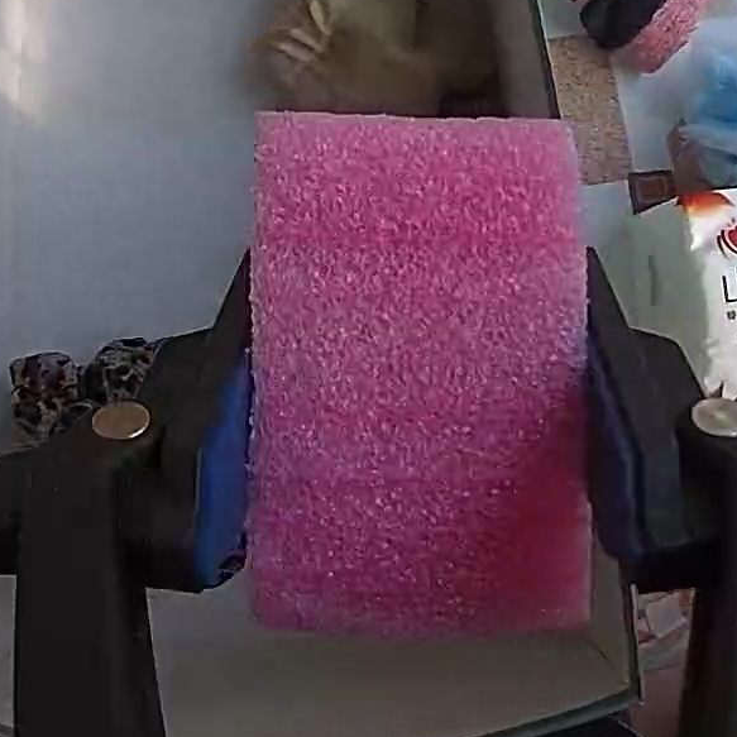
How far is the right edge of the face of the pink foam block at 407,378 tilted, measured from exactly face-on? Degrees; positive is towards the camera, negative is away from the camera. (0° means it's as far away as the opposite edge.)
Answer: -2
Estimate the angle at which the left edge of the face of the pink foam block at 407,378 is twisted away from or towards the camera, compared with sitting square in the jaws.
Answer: 2° towards the camera
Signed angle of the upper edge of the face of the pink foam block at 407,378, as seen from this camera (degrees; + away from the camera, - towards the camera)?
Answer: -2
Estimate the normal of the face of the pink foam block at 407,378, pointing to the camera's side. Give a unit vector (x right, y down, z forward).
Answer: (-0.01, 0.03, -1.00)
